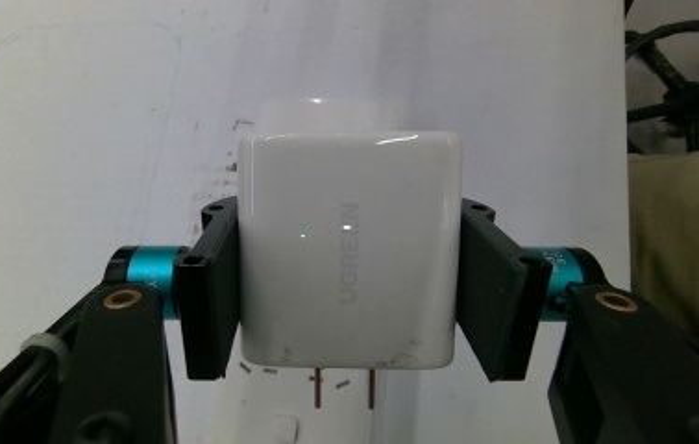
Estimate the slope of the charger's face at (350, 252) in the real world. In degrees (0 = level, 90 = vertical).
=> 20 degrees
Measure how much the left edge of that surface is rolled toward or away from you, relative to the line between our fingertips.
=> 4 degrees away from me
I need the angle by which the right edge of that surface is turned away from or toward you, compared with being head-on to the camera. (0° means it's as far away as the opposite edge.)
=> 2 degrees away from me
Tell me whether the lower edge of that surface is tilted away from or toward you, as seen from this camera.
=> away from me
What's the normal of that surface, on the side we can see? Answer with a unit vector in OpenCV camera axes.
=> x=0.04, y=0.10, z=-0.99
